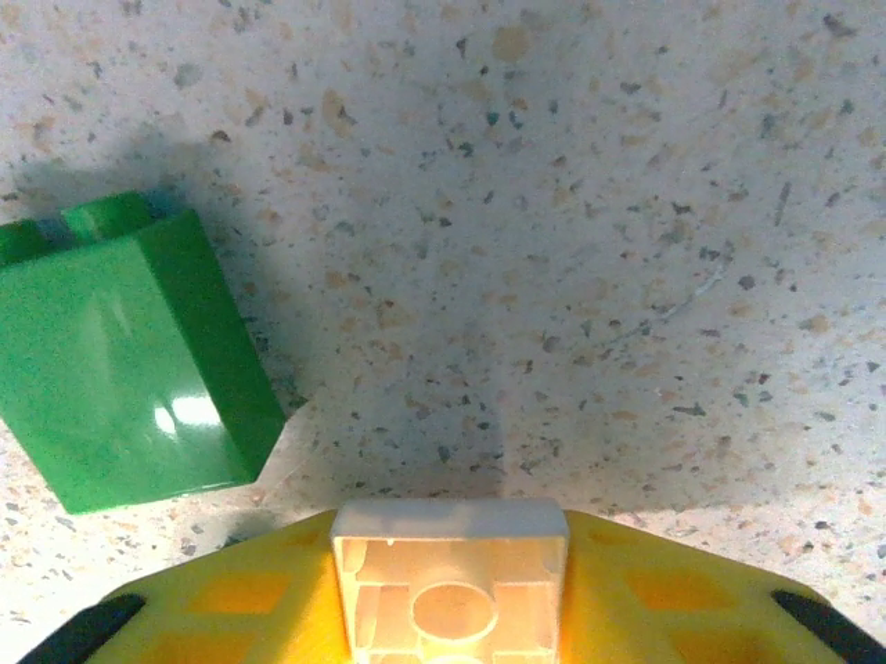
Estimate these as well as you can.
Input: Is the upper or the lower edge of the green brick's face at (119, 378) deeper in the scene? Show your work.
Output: Normal (right, down, forward): [-0.04, 0.39, -0.92]
Result: Lower.
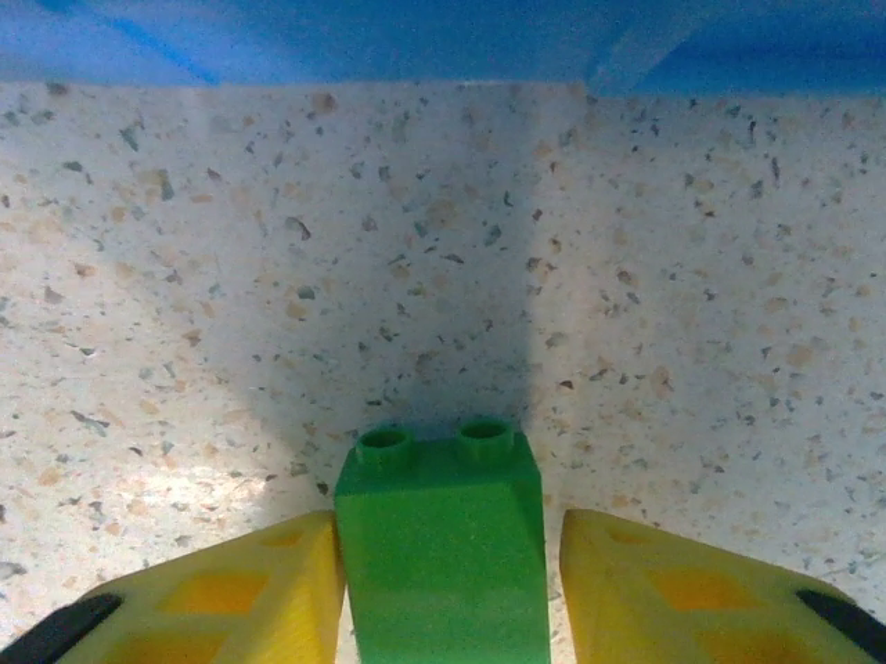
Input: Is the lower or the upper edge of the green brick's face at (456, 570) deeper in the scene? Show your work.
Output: Normal (right, down, forward): [0.00, 0.24, -0.97]
Result: Lower.
